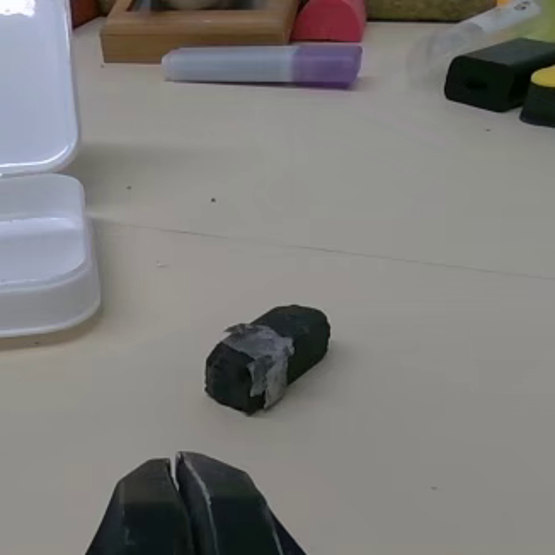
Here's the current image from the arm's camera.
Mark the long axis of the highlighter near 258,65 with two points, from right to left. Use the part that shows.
359,65 and 162,64

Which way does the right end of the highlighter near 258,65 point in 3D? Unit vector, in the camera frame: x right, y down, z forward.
(0.98, 0.13, -0.16)

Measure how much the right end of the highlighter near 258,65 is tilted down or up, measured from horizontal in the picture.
0°

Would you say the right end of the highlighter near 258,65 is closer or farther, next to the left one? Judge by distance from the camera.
closer

